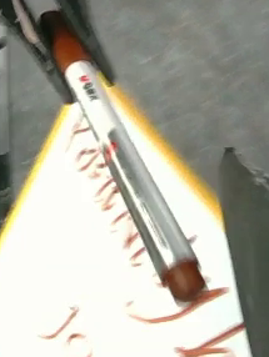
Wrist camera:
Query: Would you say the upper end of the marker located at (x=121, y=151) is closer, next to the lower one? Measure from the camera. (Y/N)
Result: N
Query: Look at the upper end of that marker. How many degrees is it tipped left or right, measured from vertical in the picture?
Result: Left by 28°
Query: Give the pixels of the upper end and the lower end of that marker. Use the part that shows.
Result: (x=46, y=12) and (x=199, y=297)
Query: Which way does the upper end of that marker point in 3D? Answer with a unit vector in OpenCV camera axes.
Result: (-0.39, -0.72, 0.58)
